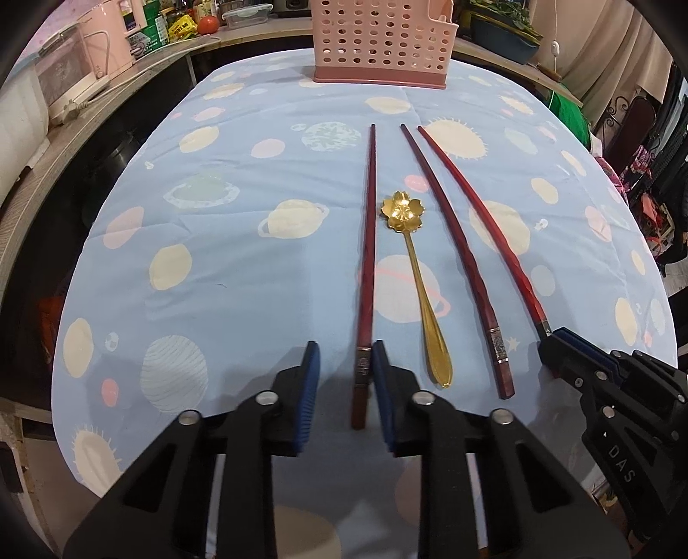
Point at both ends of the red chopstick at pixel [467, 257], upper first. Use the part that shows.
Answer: [401, 124] and [508, 398]
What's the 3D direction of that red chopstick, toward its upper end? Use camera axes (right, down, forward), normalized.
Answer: x=-0.14, y=-0.88, z=0.45
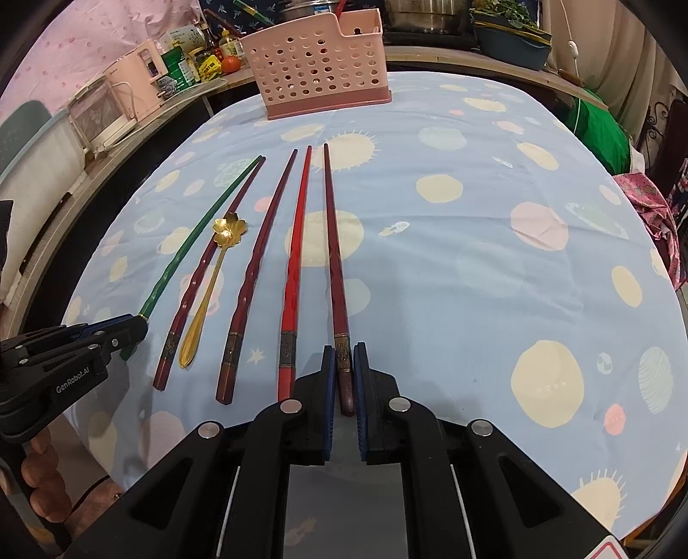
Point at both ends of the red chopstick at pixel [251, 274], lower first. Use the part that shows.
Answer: [222, 403] and [296, 149]
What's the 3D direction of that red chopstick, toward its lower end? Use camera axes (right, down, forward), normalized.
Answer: x=-0.06, y=0.83, z=-0.55
